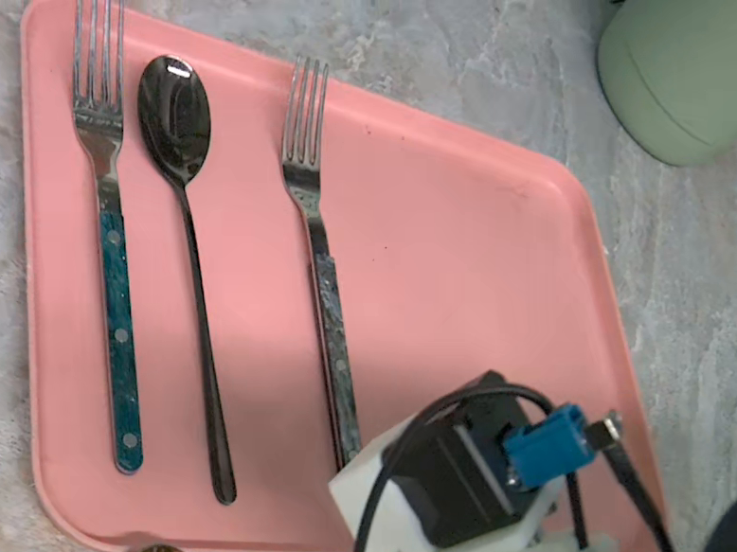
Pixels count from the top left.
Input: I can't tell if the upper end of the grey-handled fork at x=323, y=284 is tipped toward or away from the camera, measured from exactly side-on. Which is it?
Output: Away from the camera.
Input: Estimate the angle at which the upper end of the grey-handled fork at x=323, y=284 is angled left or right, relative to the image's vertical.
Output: 9 degrees left.
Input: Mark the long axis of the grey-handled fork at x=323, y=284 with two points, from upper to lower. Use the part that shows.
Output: x=287, y=64 and x=352, y=466
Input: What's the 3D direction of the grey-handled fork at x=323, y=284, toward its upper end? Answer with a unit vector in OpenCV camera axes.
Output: (-0.20, -0.80, 0.57)
